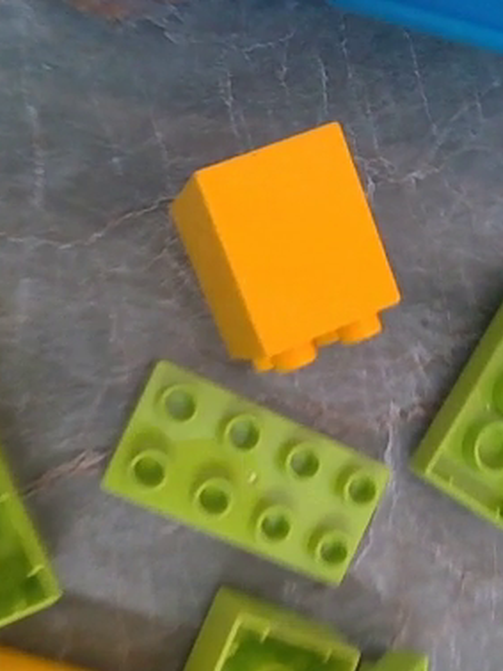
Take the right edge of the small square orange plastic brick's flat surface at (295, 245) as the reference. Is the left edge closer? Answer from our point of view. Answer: yes
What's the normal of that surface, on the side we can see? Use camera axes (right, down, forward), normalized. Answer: x=0.24, y=-0.04, z=-0.97
